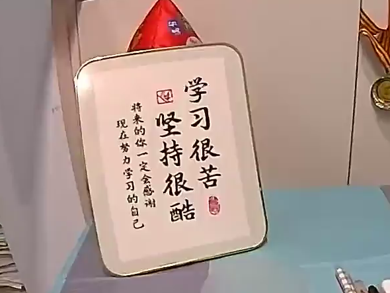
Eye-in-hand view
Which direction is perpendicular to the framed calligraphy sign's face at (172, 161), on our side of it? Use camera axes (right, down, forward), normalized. (0.13, -0.12, -0.98)
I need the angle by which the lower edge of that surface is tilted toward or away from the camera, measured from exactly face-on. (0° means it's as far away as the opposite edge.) 5° toward the camera
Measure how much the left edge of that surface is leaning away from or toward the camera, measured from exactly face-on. 4° toward the camera
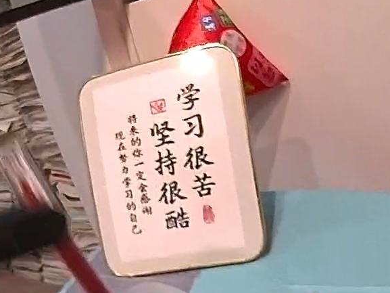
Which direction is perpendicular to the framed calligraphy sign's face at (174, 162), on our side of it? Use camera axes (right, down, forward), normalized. (-0.25, -0.05, -0.97)
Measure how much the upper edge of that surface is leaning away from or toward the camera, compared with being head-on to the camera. 0°
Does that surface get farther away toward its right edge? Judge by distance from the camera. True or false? False
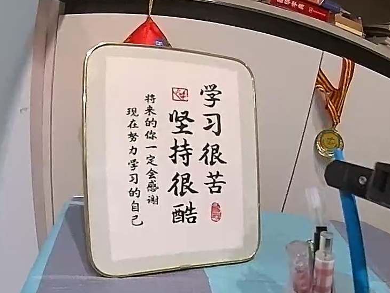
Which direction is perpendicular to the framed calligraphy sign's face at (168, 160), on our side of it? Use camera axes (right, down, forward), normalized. (0.42, -0.17, -0.89)
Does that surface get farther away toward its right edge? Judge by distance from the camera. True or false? True
